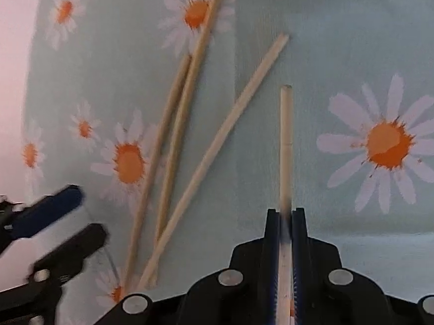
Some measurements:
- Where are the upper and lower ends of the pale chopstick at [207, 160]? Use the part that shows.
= [285, 34] and [138, 290]
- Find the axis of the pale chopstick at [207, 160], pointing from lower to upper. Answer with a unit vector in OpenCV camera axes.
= x=0.49, y=-0.83, z=-0.26
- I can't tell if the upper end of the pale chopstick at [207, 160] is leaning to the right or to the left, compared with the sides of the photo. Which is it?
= right
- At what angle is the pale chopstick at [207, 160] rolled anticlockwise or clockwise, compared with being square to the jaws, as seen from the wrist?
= clockwise by 32°
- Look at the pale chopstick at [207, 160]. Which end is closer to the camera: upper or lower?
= upper
